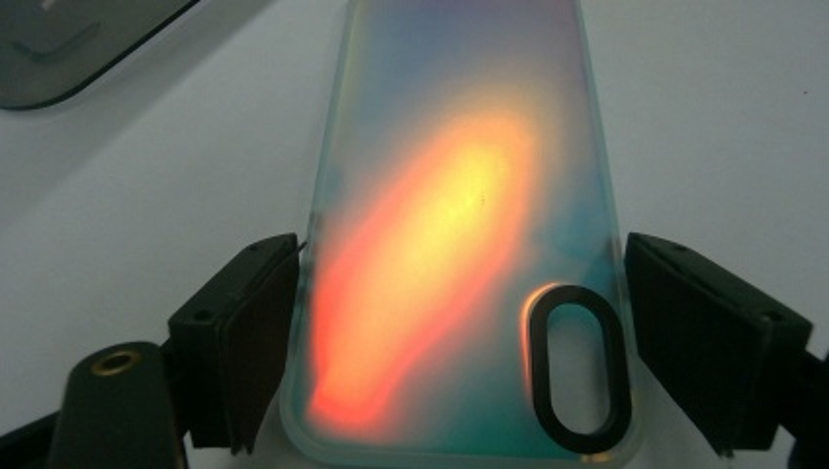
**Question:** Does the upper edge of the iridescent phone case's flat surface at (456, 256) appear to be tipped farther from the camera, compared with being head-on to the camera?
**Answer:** Yes.

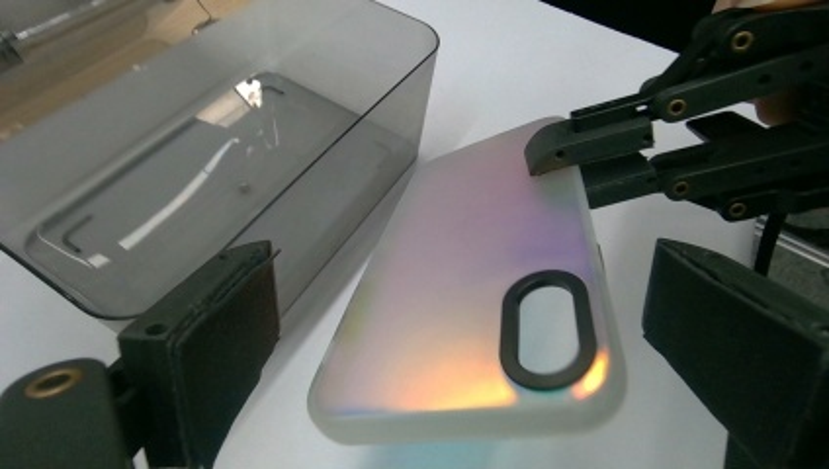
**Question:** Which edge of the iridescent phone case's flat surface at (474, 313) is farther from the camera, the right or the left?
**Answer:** Left.

